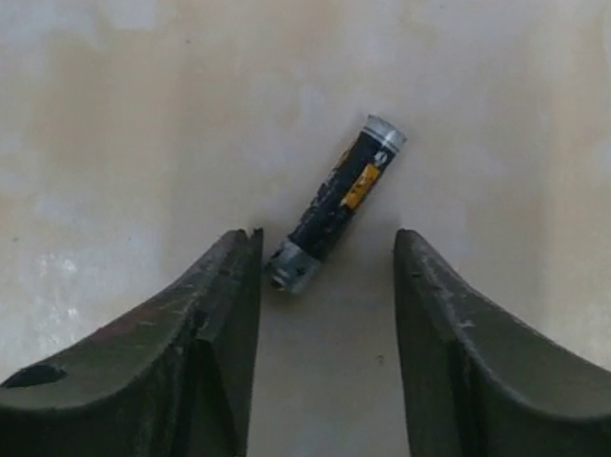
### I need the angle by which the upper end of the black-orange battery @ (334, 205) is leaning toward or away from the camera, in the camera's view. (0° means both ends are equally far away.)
1 degree toward

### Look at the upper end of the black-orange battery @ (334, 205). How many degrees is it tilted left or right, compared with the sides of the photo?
35 degrees right

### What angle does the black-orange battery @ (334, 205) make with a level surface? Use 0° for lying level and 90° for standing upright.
2 degrees

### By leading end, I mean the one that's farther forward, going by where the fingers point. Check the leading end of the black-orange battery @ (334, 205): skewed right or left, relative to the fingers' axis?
right

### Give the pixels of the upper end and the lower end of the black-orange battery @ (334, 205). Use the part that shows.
(391, 123) and (276, 288)

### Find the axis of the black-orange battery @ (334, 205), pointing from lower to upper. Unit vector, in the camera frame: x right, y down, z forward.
[0.57, -0.82, -0.08]

